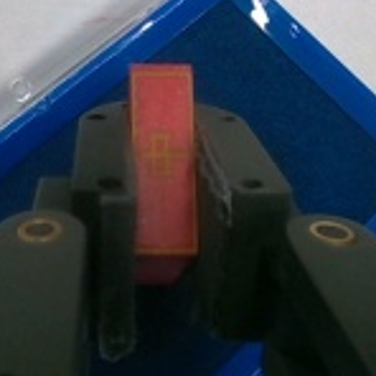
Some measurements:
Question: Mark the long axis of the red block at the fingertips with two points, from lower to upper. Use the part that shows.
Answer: (172, 283) and (160, 63)

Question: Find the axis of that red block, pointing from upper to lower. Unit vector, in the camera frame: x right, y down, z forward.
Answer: x=0.06, y=0.98, z=-0.18

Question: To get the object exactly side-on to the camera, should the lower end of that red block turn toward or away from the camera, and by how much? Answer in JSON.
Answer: {"turn": "away", "degrees": 12}

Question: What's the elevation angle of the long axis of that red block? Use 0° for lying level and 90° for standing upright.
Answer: 5 deg.

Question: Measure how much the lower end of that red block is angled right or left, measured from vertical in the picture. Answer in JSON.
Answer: {"direction": "right", "degrees": 3}

